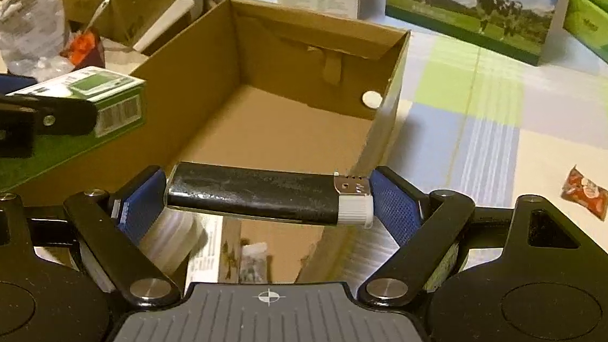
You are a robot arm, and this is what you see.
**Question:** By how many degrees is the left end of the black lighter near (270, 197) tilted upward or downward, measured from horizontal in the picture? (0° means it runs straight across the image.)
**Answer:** Up by 6 degrees.

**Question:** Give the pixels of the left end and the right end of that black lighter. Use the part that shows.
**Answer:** (166, 184) and (374, 204)

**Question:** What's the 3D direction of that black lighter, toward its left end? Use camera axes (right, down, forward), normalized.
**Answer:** (-1.00, -0.09, -0.05)

